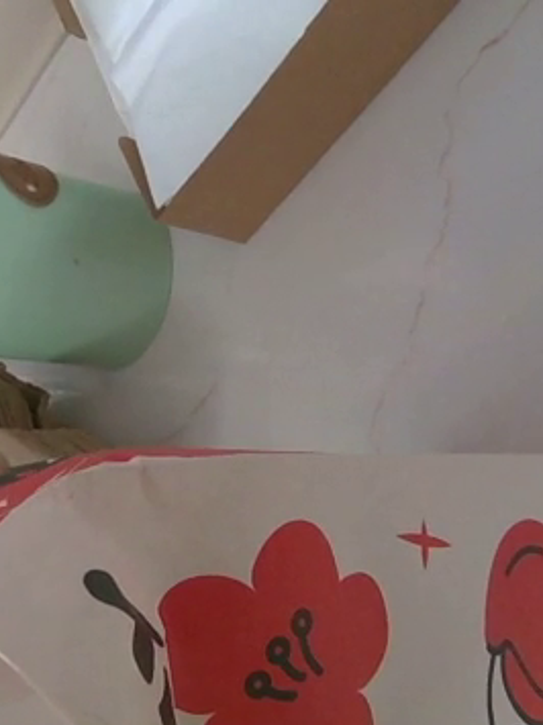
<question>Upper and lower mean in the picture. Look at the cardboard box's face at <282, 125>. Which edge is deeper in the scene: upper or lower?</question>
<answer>Lower.</answer>
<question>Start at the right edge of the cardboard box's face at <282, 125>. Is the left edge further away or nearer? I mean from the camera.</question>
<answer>Nearer.</answer>
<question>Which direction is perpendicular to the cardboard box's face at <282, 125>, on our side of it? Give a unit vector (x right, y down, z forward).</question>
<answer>[0.36, 0.81, -0.47]</answer>
